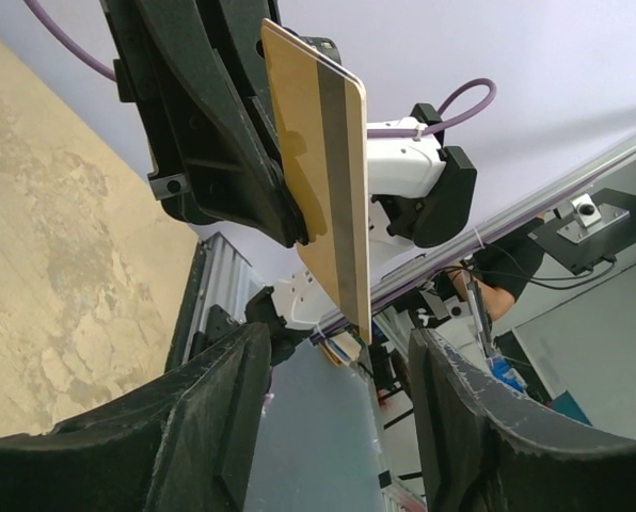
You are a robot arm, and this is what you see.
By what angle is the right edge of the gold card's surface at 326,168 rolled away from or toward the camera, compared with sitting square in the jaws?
60 degrees toward.
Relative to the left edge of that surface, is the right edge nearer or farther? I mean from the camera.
Nearer.
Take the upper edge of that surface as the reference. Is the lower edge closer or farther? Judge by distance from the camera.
Farther.
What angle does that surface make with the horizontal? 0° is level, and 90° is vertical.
33 degrees.
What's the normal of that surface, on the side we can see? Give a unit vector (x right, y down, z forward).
(-0.89, 0.35, -0.28)
